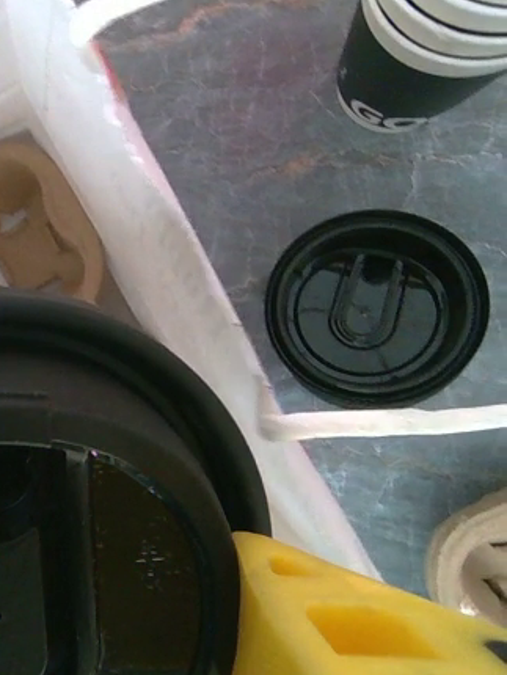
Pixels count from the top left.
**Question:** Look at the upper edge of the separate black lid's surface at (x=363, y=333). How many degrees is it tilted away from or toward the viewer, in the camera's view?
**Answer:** Away by 3°

